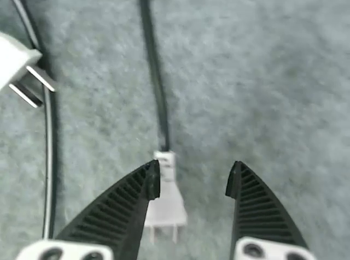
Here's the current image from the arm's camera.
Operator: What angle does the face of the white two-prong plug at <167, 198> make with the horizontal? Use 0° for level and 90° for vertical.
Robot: 3 degrees
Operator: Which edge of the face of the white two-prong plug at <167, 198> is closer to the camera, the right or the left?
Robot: the left edge
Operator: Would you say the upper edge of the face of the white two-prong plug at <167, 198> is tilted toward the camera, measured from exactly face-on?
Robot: yep
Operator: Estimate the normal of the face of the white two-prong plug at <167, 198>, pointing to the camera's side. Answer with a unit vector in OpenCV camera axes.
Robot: (0.24, 0.10, -0.97)
